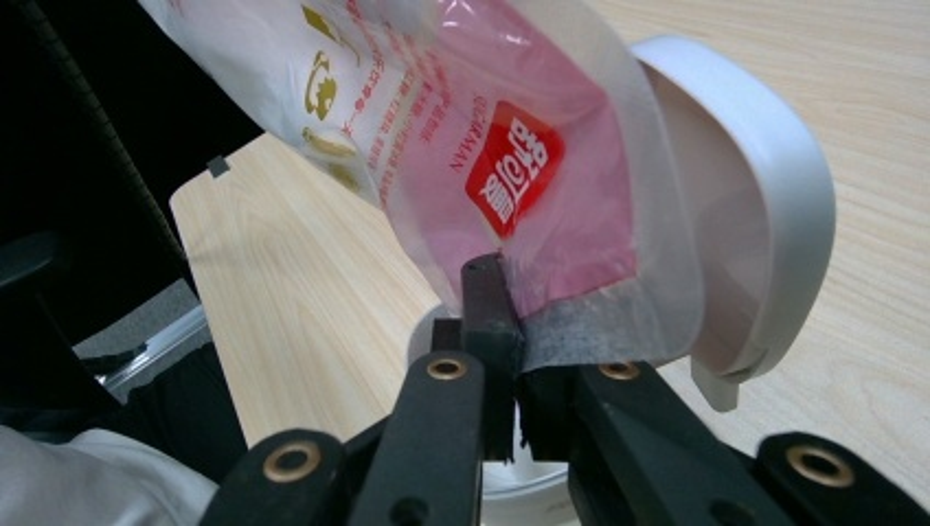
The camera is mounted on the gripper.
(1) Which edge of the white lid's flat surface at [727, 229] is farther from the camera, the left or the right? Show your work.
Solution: Normal (right, down, forward): (-0.94, 0.33, 0.00)
Result: the left edge
